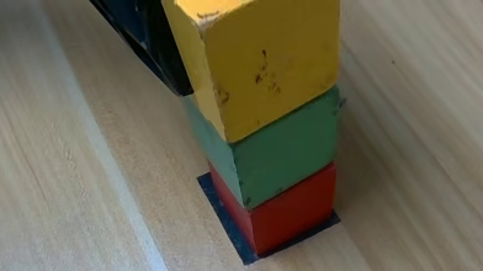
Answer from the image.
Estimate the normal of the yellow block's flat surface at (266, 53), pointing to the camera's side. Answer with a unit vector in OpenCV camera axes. (0.48, 0.57, -0.67)
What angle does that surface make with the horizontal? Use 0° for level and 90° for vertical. 85 degrees
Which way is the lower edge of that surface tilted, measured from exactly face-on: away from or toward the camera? Away from the camera
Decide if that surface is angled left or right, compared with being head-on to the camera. Right
